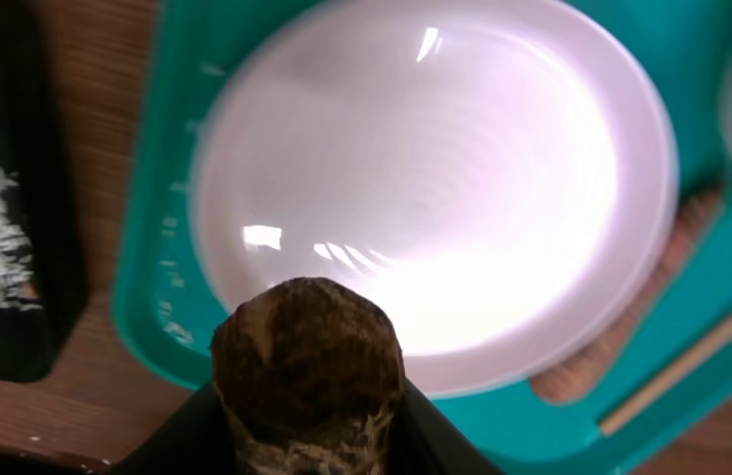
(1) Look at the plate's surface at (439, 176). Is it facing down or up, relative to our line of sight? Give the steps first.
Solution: Normal (right, down, forward): x=0.00, y=0.47, z=-0.88
Result: Down
